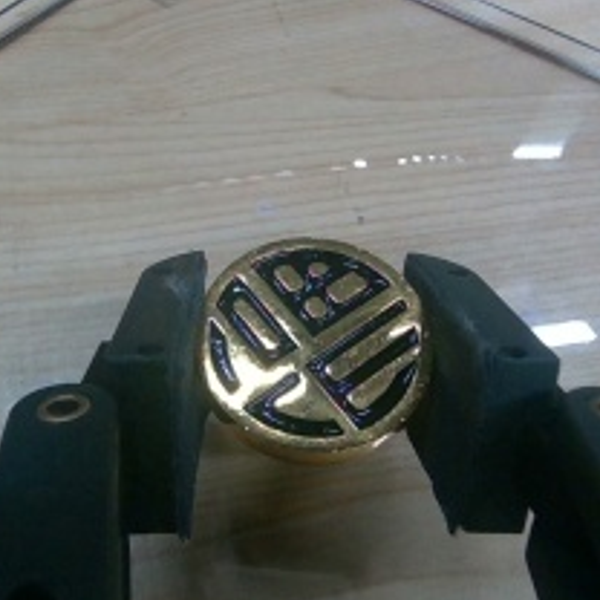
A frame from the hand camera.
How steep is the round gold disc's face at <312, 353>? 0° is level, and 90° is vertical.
2°

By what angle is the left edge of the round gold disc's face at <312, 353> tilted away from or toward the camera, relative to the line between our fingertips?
Away from the camera by 1°

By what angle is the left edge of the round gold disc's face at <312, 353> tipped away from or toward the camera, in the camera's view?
Toward the camera by 5°

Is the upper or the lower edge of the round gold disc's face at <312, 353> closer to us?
The lower edge

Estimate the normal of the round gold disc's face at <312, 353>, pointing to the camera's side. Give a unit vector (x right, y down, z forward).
x=0.06, y=-0.46, z=-0.88

